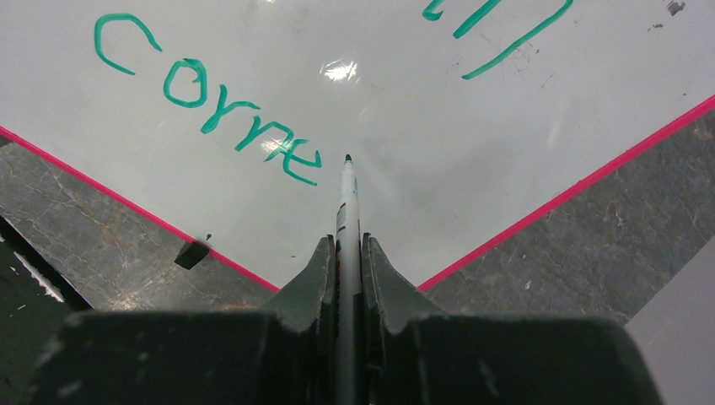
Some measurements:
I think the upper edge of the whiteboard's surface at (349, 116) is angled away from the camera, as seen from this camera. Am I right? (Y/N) N
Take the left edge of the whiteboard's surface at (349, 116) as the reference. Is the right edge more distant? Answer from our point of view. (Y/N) N
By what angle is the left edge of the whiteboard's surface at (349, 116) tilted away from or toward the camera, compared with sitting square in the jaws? 7° away from the camera
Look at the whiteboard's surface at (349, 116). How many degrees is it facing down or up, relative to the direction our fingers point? 13° up
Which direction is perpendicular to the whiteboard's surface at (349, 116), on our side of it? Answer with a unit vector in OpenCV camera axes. (-0.12, 0.60, -0.79)
